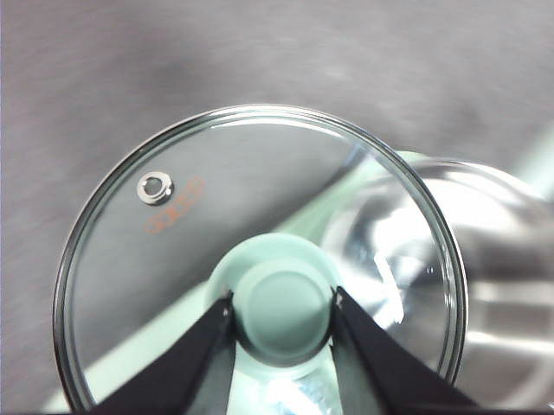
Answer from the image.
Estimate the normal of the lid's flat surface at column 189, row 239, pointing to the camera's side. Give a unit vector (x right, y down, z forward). (0.15, -0.03, -0.99)
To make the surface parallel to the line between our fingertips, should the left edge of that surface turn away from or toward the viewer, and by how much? Turn it 10 deg away from the viewer.
